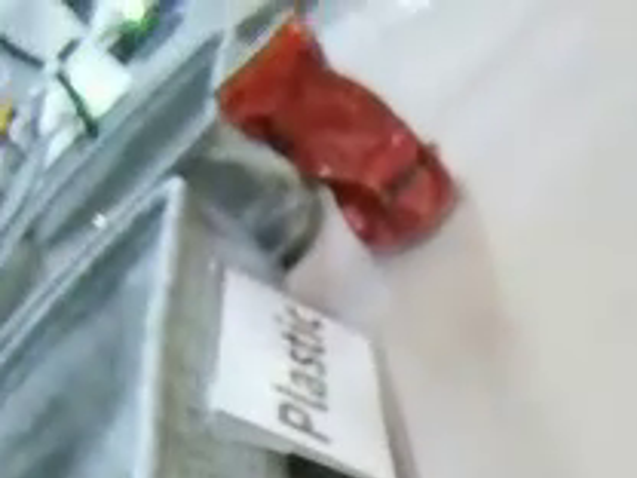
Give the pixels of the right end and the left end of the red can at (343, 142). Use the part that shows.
(437, 230) and (250, 56)
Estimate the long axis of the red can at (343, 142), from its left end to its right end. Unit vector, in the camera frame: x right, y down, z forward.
(0.72, 0.61, 0.32)
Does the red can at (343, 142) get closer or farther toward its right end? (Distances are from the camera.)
Farther.
